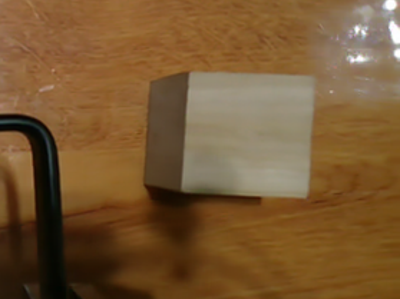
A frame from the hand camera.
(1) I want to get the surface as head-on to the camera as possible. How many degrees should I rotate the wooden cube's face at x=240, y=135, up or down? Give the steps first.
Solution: Normal (right, down, forward): (0.38, 0.02, -0.92)
Result: 0 degrees.
